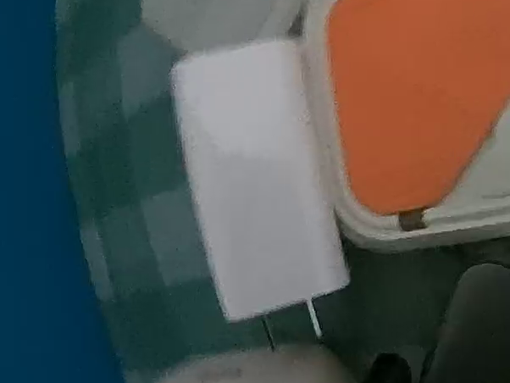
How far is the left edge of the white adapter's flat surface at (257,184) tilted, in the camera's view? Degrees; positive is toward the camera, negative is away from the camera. -11
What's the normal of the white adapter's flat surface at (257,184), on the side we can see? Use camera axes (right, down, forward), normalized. (-0.20, 0.00, -0.98)
